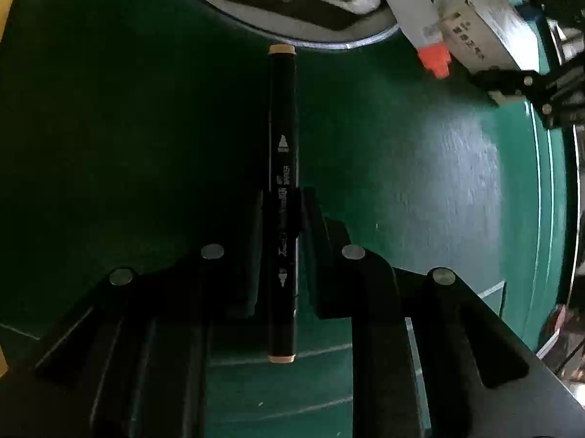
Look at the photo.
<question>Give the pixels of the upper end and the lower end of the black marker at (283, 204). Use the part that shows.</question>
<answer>(283, 44) and (282, 363)</answer>
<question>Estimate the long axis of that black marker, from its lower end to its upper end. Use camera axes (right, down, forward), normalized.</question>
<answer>x=0.00, y=-1.00, z=-0.03</answer>
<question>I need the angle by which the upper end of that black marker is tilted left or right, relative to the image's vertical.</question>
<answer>0°</answer>
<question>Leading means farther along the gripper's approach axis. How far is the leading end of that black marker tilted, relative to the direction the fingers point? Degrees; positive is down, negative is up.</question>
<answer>-59</answer>
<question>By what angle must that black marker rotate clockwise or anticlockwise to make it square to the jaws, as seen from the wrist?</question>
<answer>0°</answer>
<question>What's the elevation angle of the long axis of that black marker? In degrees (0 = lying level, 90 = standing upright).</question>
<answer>4°</answer>
